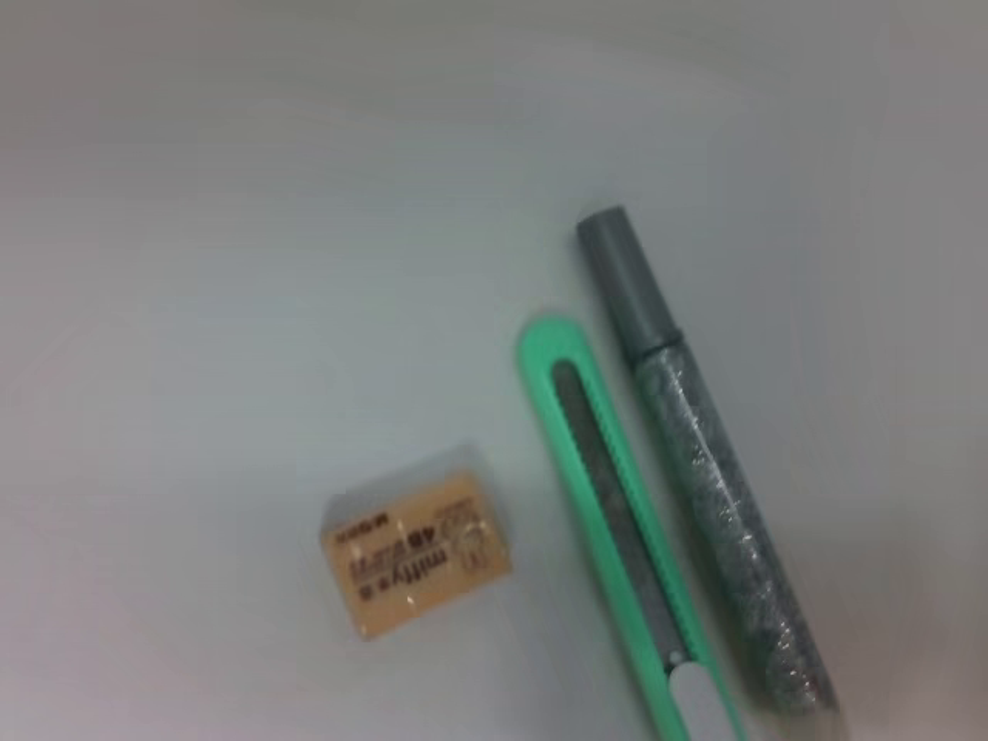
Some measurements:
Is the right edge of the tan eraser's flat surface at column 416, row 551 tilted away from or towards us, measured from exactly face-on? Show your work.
Normal (right, down, forward): x=0.23, y=-0.21, z=-0.95
Result: Away from us

